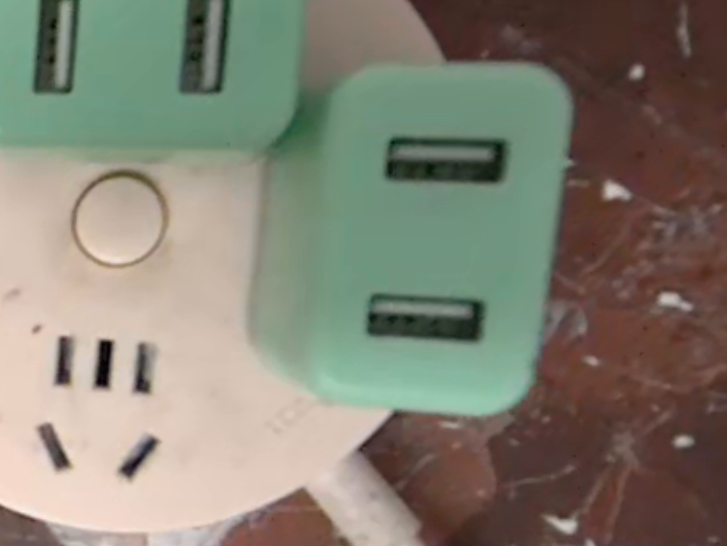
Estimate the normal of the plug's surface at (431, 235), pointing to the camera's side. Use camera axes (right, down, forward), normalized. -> [0.22, 0.06, -0.97]
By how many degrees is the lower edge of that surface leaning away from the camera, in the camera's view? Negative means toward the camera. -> 2
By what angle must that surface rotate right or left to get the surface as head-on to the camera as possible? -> turn it 15 degrees left
